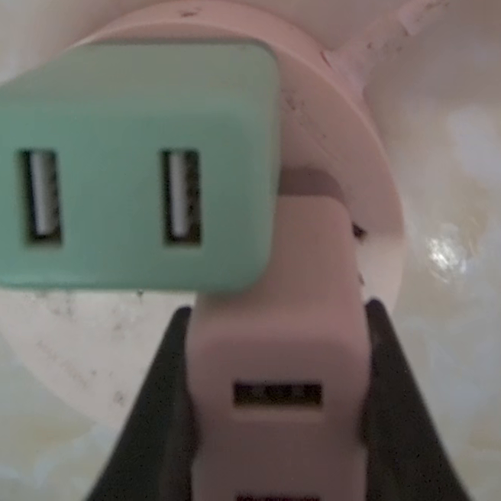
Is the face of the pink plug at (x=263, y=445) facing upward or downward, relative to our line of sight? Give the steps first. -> Normal (right, down, forward): (-0.05, 0.51, -0.86)
Result: down
